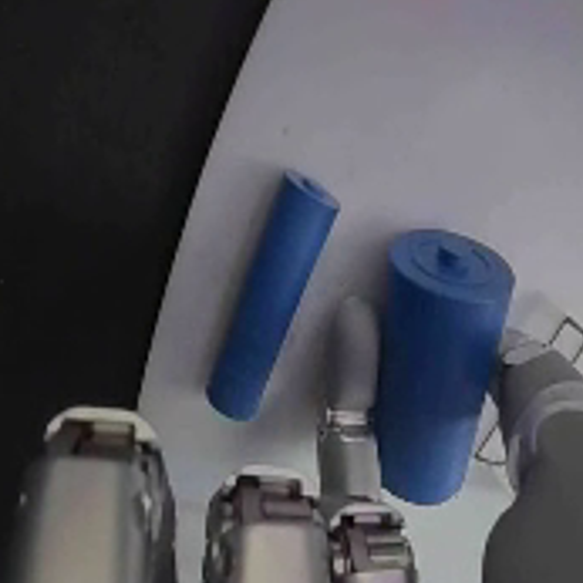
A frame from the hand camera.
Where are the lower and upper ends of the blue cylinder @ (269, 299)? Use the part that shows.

(227, 416) and (316, 183)

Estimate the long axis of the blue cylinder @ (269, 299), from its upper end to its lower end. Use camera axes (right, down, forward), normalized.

[-0.42, 0.85, 0.31]

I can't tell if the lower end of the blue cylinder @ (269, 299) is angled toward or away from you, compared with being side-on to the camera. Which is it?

away

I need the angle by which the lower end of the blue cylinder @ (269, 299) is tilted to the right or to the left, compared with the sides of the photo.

21° left

